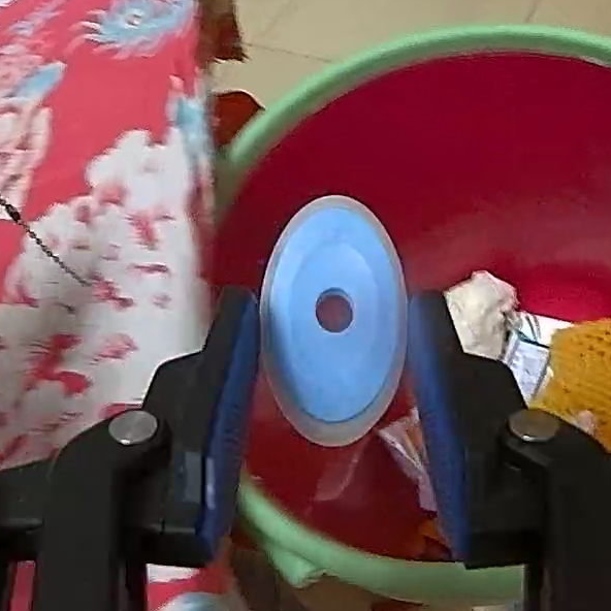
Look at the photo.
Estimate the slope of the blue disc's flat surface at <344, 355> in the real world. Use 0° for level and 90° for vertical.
28°.
